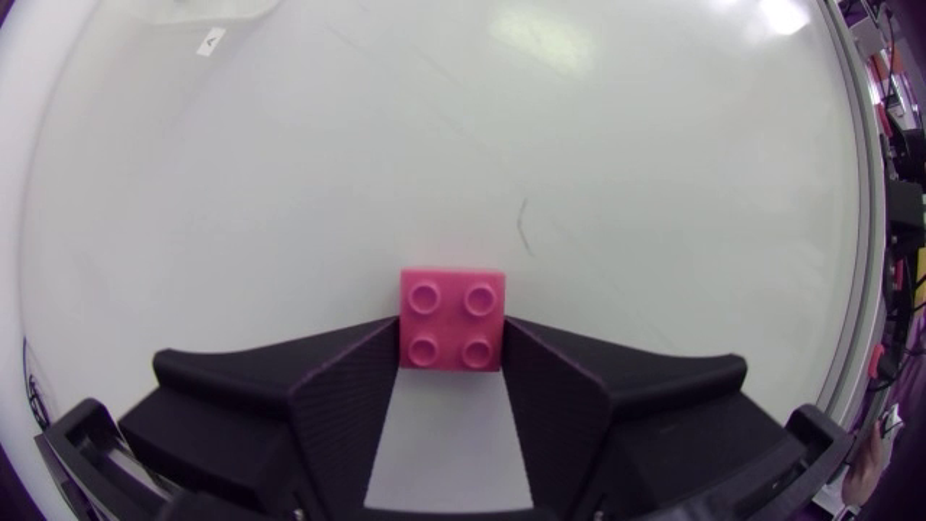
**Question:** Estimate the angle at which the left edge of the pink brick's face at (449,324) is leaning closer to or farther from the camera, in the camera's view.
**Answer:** 0°

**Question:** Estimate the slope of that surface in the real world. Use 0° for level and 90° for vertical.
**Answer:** 2°

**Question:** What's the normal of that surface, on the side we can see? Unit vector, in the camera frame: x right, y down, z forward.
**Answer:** x=0.04, y=0.03, z=-1.00

